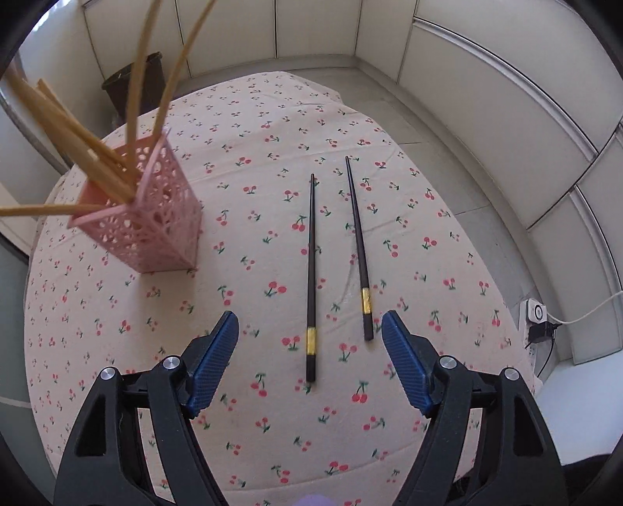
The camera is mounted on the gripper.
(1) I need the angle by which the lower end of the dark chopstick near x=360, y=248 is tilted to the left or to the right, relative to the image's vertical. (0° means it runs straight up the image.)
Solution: 7 deg right
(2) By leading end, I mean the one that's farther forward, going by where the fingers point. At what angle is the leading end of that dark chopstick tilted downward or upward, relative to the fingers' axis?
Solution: 48 deg up
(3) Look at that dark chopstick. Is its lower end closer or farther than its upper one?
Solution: Closer
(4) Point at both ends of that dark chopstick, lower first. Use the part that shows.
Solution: x=369, y=341 and x=346, y=156
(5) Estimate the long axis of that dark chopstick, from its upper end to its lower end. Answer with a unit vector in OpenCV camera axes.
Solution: (0.01, 0.89, -0.45)
